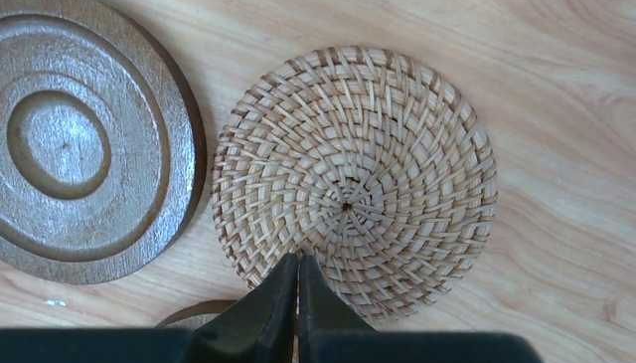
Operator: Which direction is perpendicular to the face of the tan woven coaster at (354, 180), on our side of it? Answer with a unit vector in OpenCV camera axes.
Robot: (-0.08, 0.17, -0.98)
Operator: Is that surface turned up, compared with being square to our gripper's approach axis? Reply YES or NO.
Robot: YES
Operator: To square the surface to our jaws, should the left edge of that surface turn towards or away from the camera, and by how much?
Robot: Turn it towards the camera by 5°
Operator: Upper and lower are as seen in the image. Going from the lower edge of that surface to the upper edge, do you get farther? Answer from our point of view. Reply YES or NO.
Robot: NO
